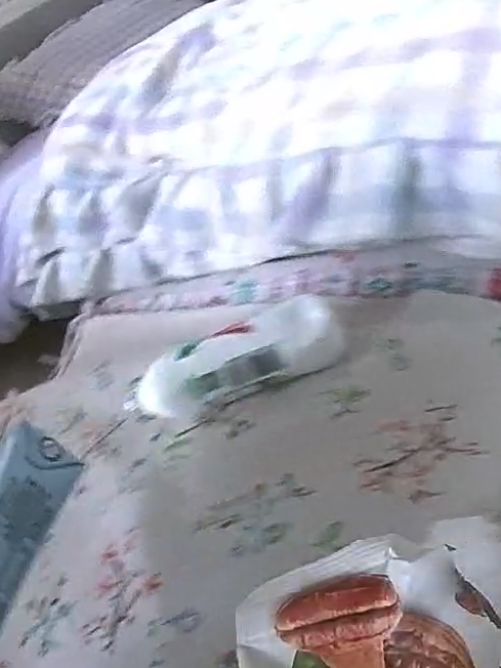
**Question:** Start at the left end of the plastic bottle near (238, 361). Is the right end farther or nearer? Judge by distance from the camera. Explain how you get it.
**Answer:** Ends: right (341, 322); left (137, 406)
Axis, left to right (right, down, forward): x=0.89, y=-0.35, z=-0.29
Result: Nearer.

